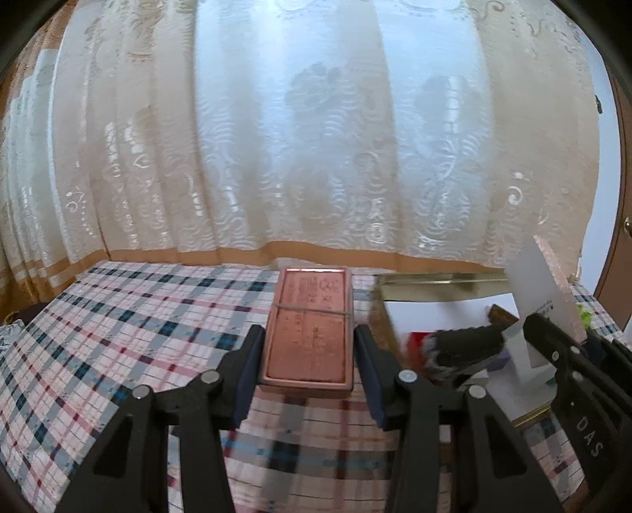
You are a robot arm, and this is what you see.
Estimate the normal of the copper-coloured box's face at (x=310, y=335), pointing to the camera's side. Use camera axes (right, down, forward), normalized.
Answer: x=0.00, y=-0.75, z=-0.67
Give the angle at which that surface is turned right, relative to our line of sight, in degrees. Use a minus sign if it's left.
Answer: -1
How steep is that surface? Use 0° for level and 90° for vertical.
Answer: 16°.
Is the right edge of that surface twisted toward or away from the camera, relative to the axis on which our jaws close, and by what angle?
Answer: 2° toward the camera.
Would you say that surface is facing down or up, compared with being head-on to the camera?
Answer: Up.
